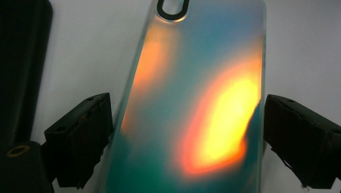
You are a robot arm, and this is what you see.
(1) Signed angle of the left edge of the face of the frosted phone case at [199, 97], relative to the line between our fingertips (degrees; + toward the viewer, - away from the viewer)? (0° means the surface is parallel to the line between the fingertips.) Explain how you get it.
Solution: Normal (right, down, forward): x=0.00, y=-0.36, z=-0.93
Line between the fingertips: x=1.00, y=0.00, z=0.00
Result: 0
